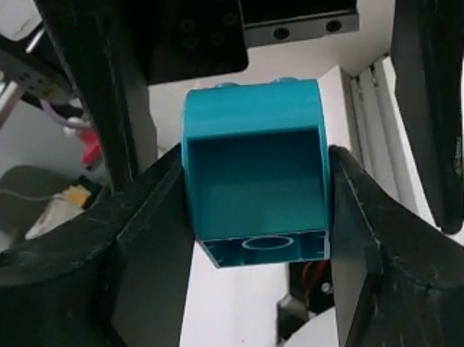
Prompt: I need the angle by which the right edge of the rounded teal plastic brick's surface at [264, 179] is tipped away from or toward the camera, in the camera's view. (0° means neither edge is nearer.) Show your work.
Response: Normal (right, down, forward): x=-0.11, y=0.04, z=-0.99
Result: 3 deg toward

